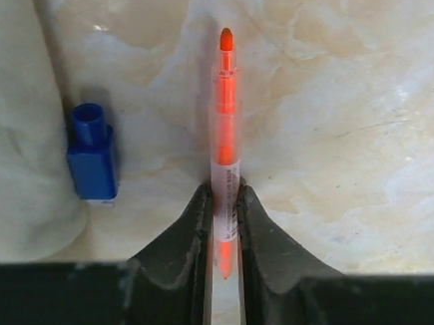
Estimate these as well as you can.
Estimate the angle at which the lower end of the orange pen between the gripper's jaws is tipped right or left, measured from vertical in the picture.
0°
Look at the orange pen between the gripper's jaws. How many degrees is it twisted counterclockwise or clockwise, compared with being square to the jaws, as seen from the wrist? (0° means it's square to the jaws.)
1° clockwise
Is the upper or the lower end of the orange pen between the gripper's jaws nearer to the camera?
upper
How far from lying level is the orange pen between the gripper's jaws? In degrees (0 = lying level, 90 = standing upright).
3°
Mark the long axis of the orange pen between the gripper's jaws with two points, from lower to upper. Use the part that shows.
225,278 and 224,28
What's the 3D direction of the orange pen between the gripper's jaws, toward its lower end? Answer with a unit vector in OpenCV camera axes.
(0.02, 0.71, 0.71)
